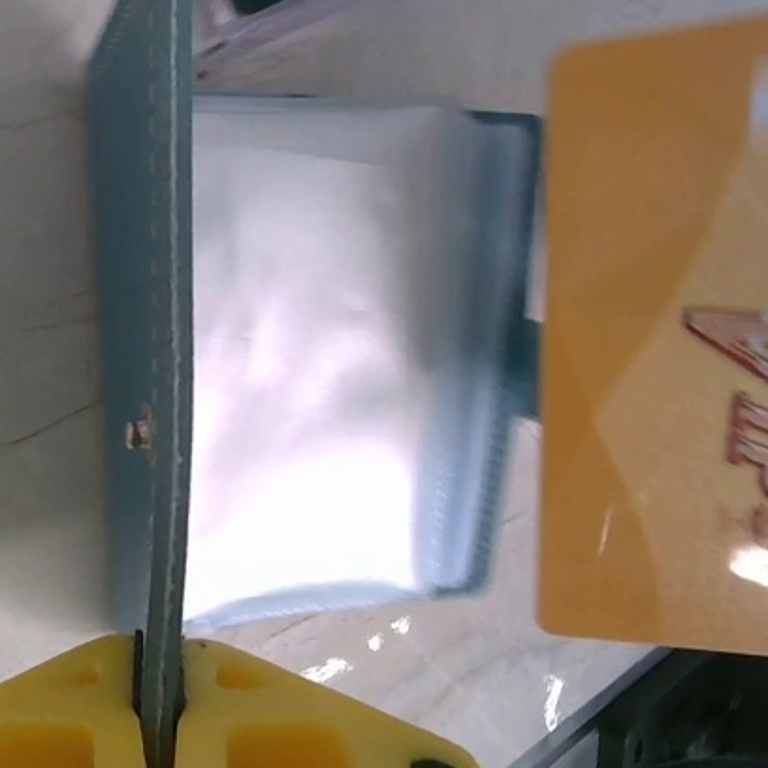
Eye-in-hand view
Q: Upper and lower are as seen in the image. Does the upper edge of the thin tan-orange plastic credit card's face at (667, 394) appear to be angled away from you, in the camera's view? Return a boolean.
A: False
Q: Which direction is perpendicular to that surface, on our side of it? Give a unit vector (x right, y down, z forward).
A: [-0.12, 0.23, -0.96]
